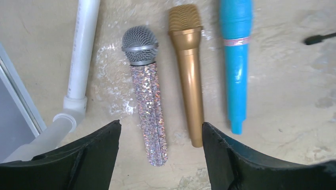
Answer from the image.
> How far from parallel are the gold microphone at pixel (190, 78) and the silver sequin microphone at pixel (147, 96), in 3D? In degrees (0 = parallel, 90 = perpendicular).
5 degrees
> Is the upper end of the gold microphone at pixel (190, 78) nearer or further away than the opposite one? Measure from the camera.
Nearer
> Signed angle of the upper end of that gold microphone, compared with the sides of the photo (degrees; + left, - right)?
6
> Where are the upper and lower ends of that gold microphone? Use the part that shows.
(182, 5) and (197, 147)
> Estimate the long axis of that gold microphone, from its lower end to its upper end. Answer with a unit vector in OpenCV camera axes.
x=-0.16, y=-0.88, z=-0.45
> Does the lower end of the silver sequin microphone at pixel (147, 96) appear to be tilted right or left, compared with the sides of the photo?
Right
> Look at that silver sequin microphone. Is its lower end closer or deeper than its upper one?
Deeper
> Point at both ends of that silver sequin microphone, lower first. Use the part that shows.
(159, 166) and (136, 25)
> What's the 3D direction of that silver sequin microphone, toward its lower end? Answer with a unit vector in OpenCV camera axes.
x=0.10, y=0.91, z=0.40
